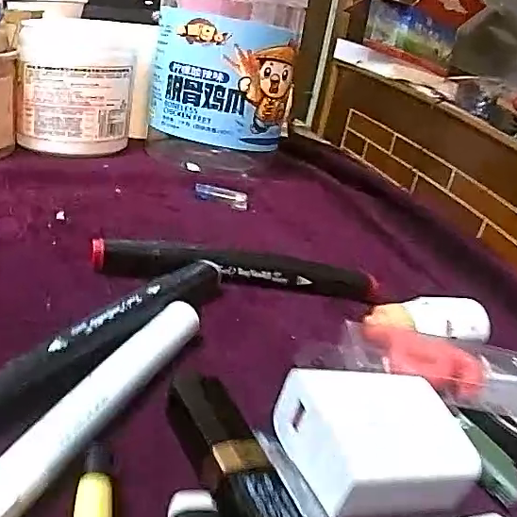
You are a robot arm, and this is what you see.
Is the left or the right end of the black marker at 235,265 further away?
right
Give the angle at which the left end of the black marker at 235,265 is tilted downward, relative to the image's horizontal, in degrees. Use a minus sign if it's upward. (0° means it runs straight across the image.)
-8
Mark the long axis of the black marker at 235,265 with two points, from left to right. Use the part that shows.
91,251 and 377,291
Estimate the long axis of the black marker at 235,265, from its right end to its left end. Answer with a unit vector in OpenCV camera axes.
(-0.92, -0.12, -0.38)
